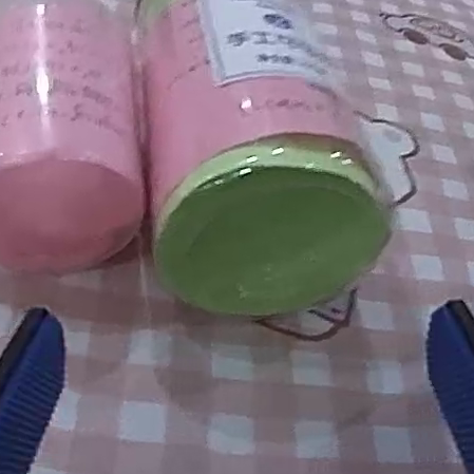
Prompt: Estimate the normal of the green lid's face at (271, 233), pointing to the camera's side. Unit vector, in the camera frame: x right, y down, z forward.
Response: [0.12, 0.72, -0.69]

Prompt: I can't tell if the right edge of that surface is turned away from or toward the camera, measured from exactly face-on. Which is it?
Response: Away.

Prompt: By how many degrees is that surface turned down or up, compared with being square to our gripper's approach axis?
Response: 23° down.

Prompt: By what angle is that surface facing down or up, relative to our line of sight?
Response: 46° down.

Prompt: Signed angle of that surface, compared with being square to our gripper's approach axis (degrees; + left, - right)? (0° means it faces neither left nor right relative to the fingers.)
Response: -8

